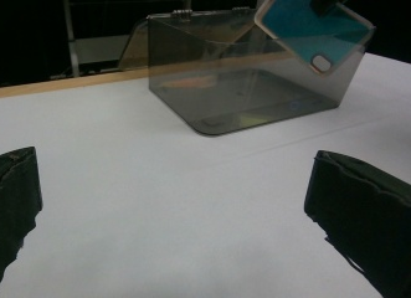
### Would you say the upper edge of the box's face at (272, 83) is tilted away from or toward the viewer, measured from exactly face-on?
Toward.

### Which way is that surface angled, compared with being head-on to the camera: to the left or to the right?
Right.

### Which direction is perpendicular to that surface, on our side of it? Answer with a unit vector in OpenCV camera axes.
(0.53, 0.55, -0.65)

